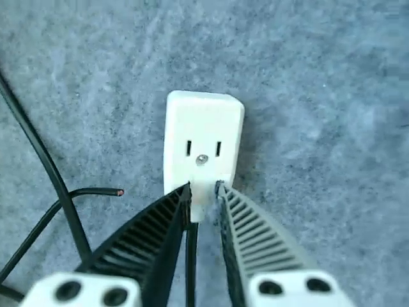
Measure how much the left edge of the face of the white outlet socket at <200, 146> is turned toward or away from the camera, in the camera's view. 6 degrees away
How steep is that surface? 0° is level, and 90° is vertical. 9 degrees
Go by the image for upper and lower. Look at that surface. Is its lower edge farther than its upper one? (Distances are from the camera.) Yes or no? yes
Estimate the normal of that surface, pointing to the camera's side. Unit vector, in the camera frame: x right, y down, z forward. x=-0.08, y=0.45, z=-0.89
